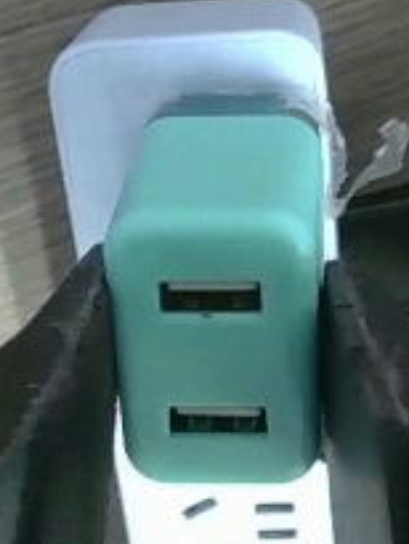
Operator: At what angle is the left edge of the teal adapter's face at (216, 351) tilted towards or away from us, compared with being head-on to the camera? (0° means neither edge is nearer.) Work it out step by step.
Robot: Normal (right, down, forward): (-0.10, 0.48, -0.87)
Result: away by 6°
